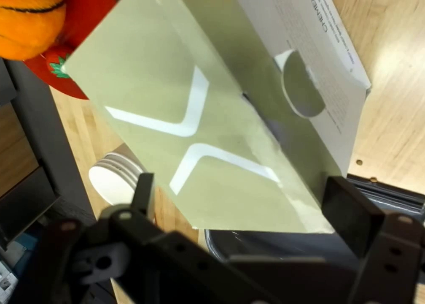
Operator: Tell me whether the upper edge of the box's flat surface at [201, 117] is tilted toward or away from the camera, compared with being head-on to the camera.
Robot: Toward.
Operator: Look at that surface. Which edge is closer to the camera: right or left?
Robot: Right.
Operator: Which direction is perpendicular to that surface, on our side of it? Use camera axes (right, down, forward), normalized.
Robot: x=-0.46, y=0.60, z=-0.66
